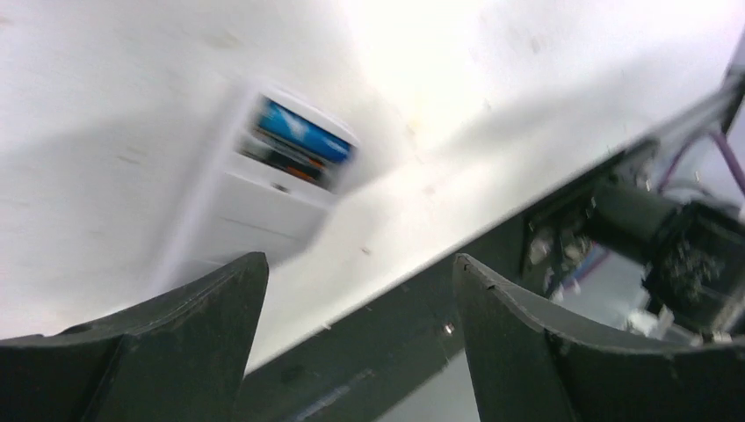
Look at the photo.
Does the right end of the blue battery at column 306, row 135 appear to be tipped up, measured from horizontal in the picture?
nope
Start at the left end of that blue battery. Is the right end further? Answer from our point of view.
yep
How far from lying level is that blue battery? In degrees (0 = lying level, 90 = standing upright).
3°
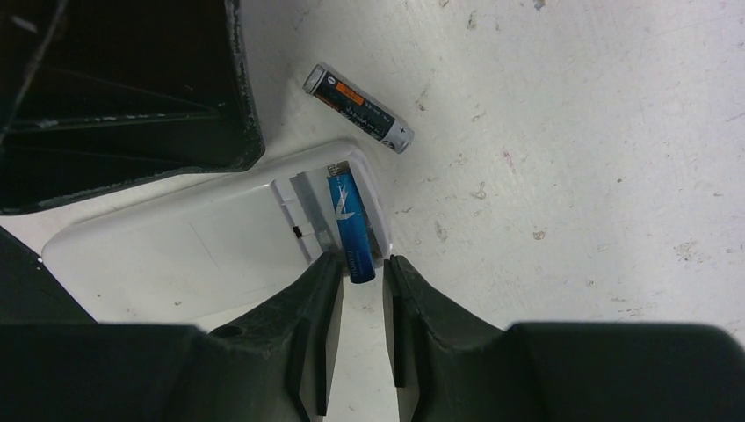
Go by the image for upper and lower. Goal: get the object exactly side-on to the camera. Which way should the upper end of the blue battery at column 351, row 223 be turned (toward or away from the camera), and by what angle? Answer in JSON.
{"turn": "away", "degrees": 13}
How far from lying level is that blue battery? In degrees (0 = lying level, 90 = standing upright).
19°
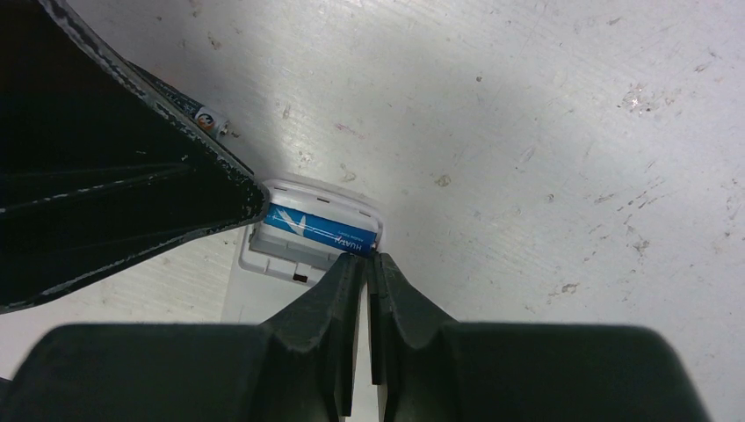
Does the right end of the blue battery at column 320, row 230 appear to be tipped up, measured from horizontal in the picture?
nope
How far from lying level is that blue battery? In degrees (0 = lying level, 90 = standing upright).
4°
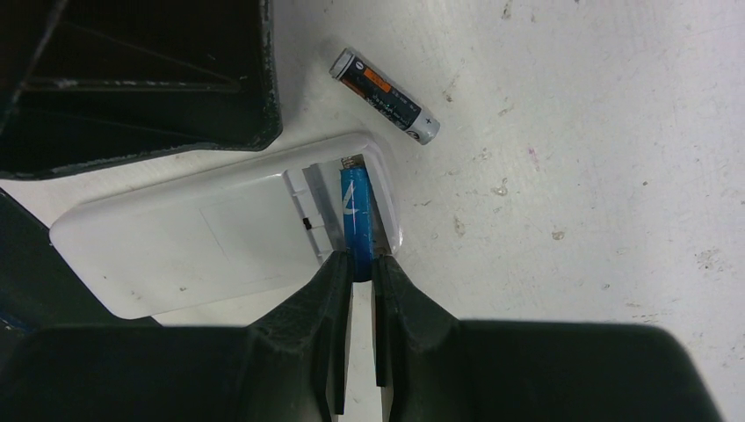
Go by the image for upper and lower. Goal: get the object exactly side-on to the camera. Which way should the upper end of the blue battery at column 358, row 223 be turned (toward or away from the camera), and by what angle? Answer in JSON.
{"turn": "away", "degrees": 12}
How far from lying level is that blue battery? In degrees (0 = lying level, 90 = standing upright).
21°
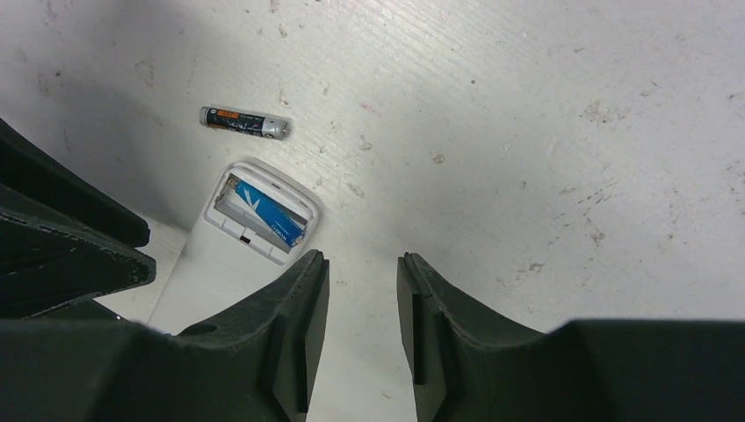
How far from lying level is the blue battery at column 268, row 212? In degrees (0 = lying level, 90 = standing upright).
11°
